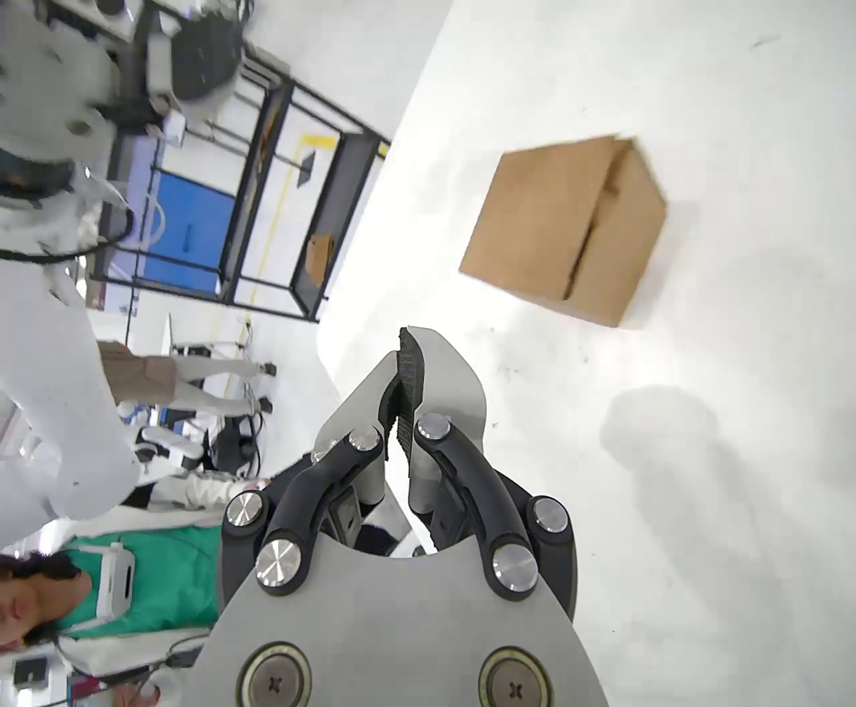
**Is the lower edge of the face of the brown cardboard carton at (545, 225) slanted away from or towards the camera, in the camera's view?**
towards the camera

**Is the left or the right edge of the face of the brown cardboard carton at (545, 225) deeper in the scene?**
the left edge

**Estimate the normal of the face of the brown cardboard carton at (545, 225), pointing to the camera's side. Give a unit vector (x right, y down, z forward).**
(-0.74, -0.10, -0.66)

